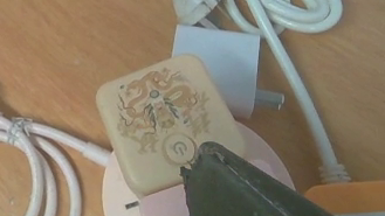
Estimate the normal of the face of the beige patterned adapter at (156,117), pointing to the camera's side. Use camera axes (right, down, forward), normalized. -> [0.01, -0.27, -0.96]
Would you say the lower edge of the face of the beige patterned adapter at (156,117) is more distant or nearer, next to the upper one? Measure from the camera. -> nearer
